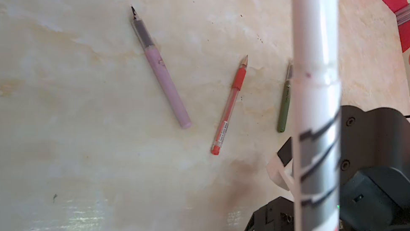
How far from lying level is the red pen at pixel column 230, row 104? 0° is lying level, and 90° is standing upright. 1°.
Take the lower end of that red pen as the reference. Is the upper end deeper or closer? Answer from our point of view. Deeper.
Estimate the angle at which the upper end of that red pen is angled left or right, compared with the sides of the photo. Right by 18°.
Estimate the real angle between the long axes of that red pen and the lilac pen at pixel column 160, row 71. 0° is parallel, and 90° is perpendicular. 50°.
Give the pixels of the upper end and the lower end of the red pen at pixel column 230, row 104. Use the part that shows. column 246, row 55 and column 213, row 154
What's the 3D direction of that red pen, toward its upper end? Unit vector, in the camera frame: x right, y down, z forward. [0.32, -0.84, 0.44]
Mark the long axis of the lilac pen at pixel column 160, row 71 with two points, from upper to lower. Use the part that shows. column 129, row 7 and column 188, row 127
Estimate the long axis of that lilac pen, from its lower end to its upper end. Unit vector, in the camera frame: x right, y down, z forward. [-0.43, -0.90, 0.03]
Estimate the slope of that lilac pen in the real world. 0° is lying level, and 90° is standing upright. 0°.
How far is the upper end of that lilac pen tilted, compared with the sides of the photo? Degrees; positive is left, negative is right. 26
